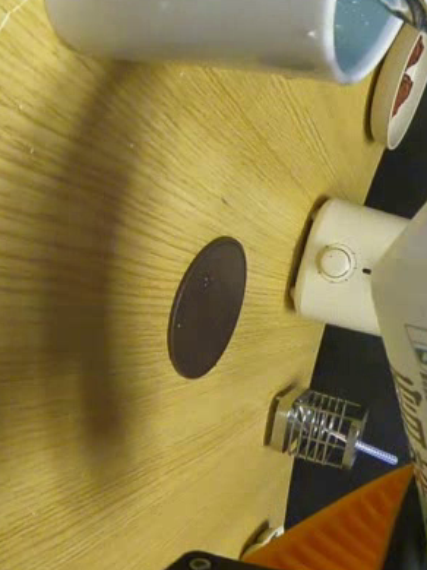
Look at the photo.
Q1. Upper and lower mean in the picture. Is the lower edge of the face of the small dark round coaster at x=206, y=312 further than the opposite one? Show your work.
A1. Normal (right, down, forward): [0.86, 0.26, -0.44]
Result: Yes

